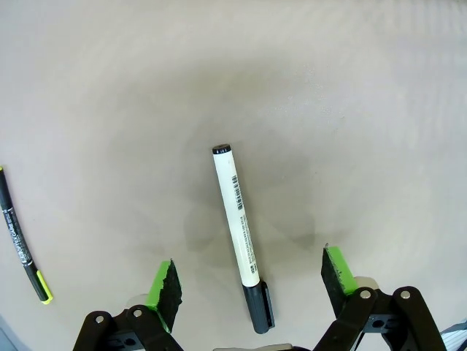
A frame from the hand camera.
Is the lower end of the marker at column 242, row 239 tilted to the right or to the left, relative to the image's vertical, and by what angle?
right by 14°

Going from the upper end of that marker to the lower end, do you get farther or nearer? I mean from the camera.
farther

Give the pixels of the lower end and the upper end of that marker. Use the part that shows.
column 265, row 332 and column 219, row 145

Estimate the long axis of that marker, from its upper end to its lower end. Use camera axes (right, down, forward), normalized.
(0.22, 0.94, 0.24)

